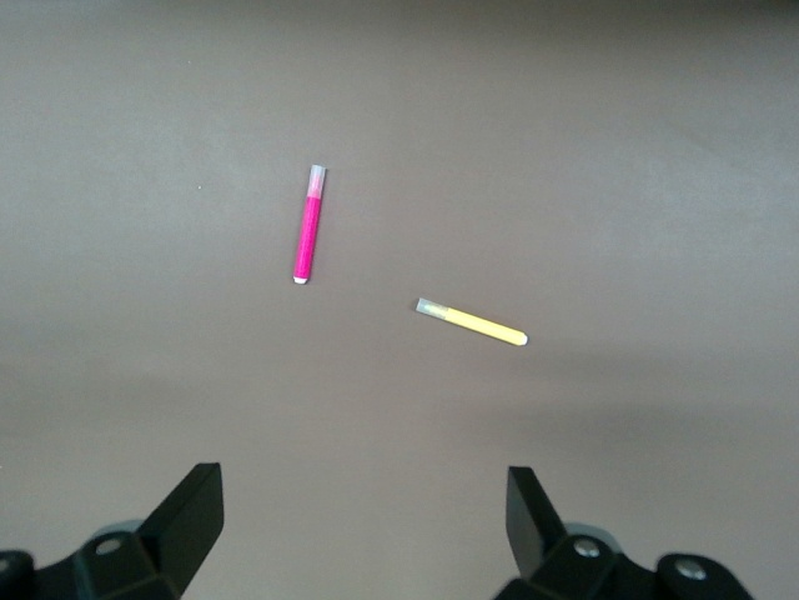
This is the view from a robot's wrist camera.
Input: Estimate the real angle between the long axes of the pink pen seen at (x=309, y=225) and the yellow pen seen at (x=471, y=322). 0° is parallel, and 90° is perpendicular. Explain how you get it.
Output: Ends: lower (x=299, y=283); upper (x=319, y=165)
Axis, upper to lower (right, down, forward): x=-0.18, y=0.98, z=0.07
Other ends: right (x=527, y=341); left (x=417, y=304)
Other axis, left to right: x=0.95, y=0.32, z=-0.01
Result: 82 degrees.
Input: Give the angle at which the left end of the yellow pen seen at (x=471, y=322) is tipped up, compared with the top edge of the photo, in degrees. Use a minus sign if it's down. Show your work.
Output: Ends: left (x=417, y=304); right (x=527, y=341)
Result: 18
